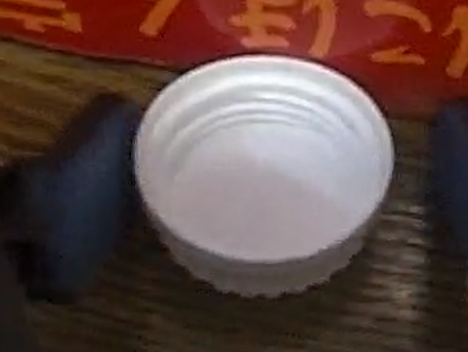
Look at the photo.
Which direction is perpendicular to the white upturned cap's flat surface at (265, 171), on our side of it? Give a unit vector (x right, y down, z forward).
(-0.06, -0.50, -0.86)
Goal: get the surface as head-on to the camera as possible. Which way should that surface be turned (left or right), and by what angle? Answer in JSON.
{"turn": "right", "degrees": 2}
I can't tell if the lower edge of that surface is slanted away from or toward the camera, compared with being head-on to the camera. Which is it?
toward
